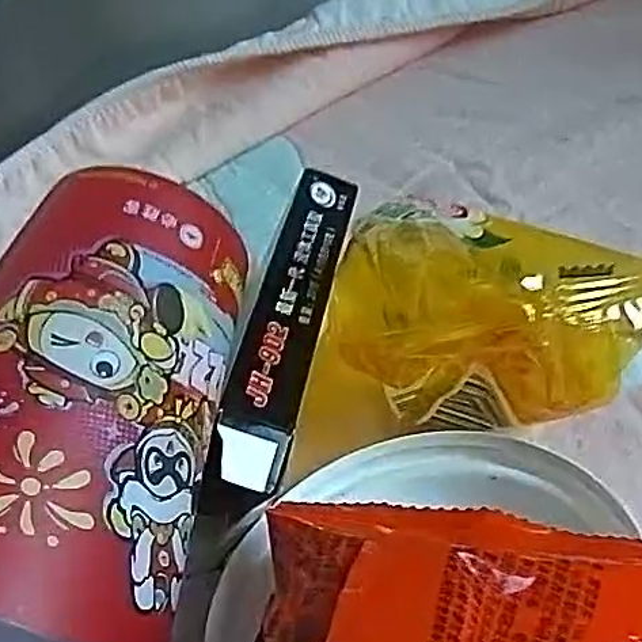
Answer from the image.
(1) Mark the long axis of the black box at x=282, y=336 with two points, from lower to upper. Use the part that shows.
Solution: x=239, y=501 and x=329, y=173
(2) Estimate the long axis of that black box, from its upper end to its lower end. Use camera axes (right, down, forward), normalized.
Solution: [-0.16, 0.68, -0.71]
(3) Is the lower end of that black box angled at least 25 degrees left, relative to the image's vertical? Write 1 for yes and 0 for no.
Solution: 0
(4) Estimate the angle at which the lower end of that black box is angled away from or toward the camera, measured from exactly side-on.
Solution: 46 degrees toward
